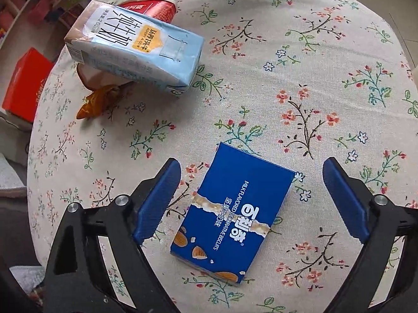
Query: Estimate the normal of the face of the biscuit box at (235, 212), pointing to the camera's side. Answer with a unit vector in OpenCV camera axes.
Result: (-0.24, -0.14, -0.96)
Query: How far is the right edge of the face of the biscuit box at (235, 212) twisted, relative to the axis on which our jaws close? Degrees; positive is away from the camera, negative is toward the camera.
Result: -2
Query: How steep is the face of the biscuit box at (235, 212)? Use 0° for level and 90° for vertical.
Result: 5 degrees
